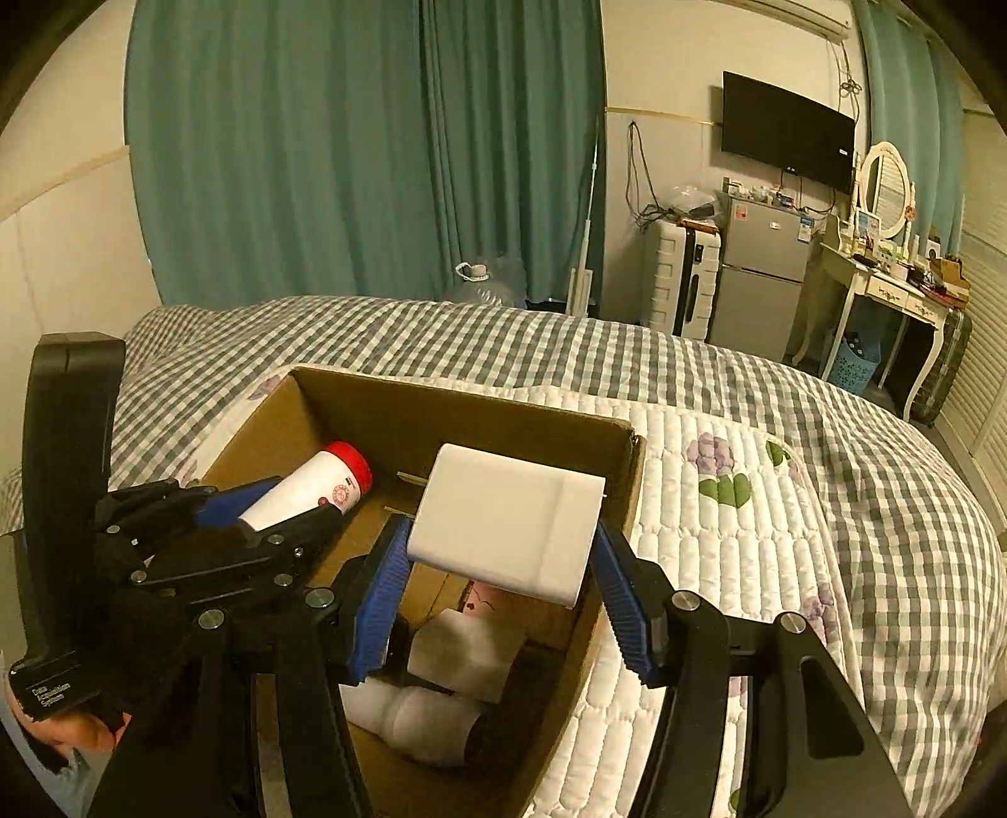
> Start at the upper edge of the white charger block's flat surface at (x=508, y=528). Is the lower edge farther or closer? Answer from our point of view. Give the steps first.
Normal (right, down, forward): (-0.10, -0.47, -0.88)
Result: Closer
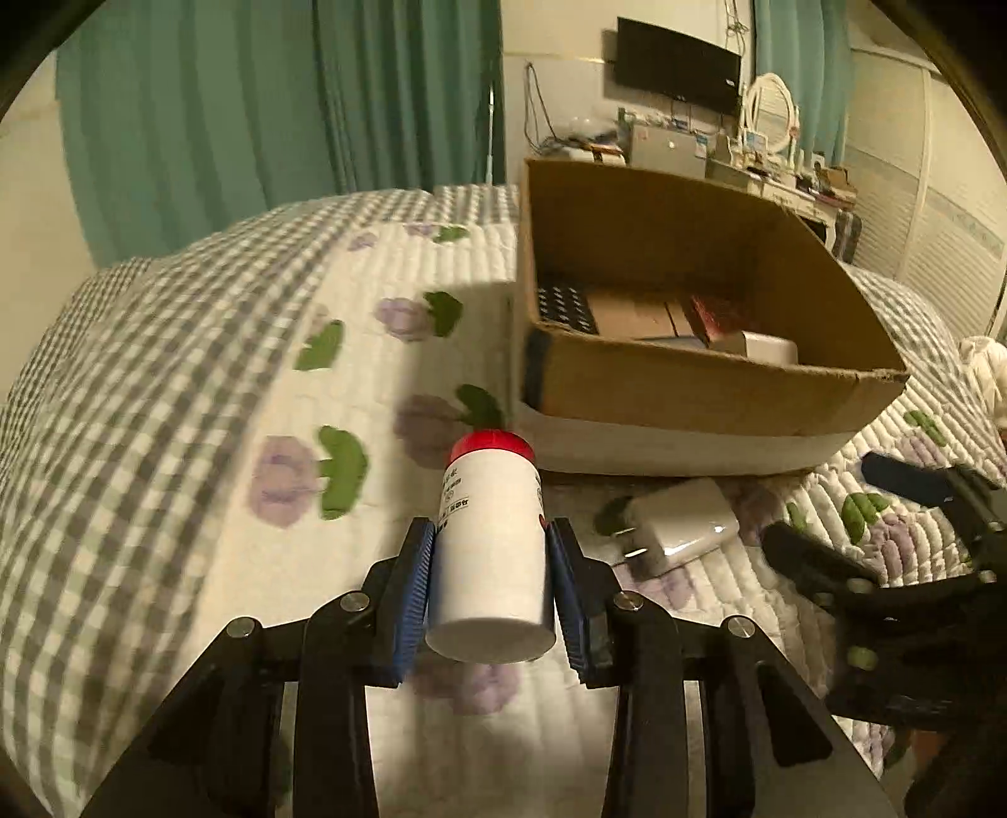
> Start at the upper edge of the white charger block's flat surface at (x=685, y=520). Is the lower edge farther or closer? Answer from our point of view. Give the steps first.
Normal (right, down, forward): (0.07, -0.63, -0.77)
Result: Closer
